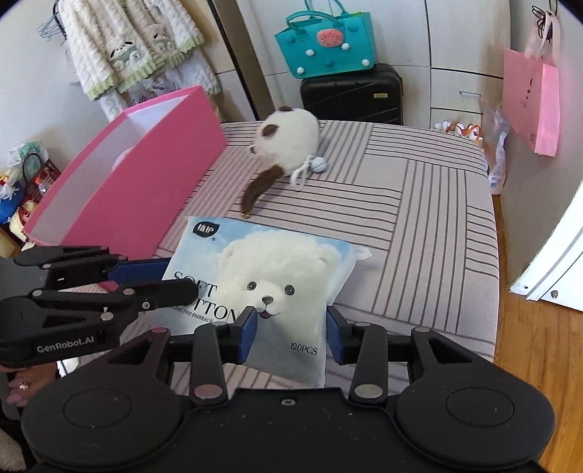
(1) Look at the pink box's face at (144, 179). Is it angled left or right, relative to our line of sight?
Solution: right
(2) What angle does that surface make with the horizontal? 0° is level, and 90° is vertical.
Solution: 89°
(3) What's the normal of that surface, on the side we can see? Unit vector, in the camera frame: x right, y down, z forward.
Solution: (0.92, 0.12, -0.36)
